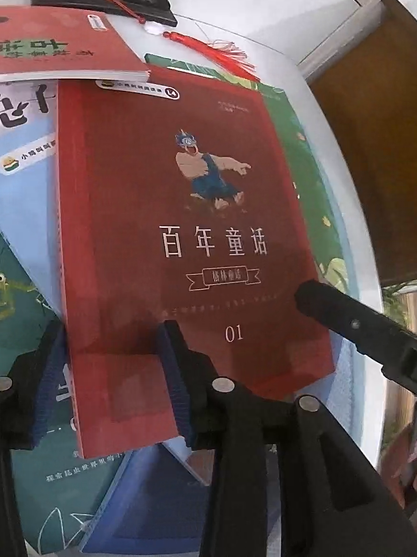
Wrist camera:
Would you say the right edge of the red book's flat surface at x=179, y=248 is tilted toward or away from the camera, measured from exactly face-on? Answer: away from the camera
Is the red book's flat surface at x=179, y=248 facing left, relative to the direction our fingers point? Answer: no
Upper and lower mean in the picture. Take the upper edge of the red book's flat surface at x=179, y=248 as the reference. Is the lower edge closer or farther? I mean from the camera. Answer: closer
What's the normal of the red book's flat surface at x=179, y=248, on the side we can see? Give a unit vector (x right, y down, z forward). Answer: x=0.55, y=-0.20, z=-0.81
